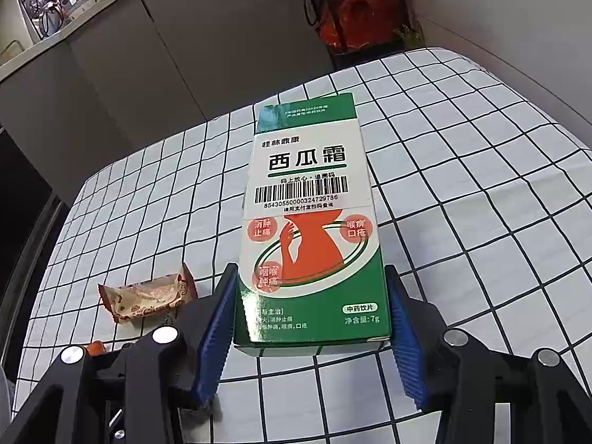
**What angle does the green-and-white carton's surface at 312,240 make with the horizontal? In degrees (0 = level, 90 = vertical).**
13°

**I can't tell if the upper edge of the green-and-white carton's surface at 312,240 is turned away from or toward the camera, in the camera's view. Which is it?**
away from the camera

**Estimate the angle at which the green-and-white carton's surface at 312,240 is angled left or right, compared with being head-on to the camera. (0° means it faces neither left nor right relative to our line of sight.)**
10° left

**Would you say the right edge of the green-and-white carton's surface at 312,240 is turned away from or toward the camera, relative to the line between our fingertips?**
toward the camera

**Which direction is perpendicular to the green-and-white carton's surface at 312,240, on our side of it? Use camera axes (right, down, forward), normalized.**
[-0.19, -0.51, -0.84]

